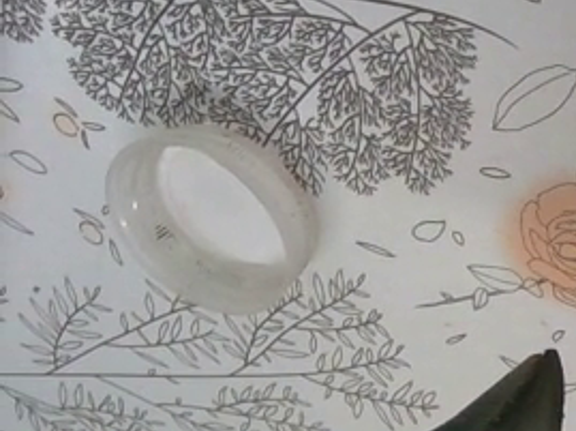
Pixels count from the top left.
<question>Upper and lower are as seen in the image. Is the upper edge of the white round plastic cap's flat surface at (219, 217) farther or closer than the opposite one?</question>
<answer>Closer.</answer>
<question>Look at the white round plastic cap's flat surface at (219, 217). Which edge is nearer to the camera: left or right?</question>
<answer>The right edge.</answer>
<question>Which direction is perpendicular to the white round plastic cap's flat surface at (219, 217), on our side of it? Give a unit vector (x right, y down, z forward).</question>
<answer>(-0.52, 0.46, -0.72)</answer>
